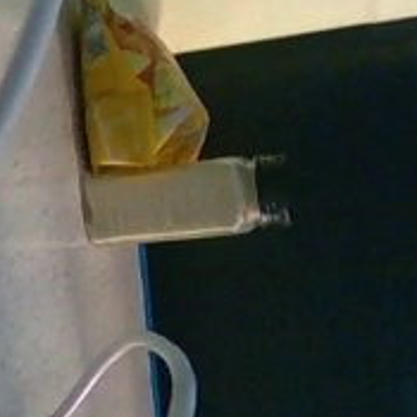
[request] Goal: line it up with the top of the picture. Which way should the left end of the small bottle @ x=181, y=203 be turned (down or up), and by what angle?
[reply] turn it 7 degrees up
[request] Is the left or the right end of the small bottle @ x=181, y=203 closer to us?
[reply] the right end
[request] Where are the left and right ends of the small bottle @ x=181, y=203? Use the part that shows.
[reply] x=85, y=215 and x=286, y=190
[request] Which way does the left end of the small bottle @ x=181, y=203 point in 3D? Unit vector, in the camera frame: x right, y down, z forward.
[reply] [-0.98, 0.12, 0.18]
